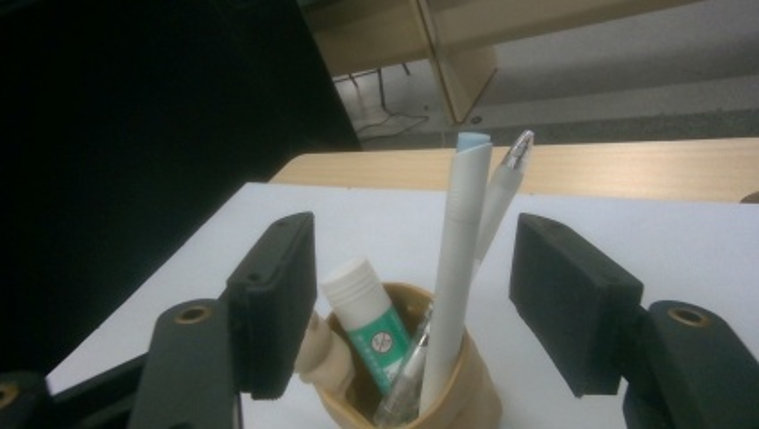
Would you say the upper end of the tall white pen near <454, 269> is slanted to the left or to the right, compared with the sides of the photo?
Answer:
right
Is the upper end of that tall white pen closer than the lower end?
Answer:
yes
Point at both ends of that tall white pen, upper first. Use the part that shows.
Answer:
<473, 133> and <433, 414>
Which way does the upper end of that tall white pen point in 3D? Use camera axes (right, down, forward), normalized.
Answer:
[0.06, -0.94, -0.35]
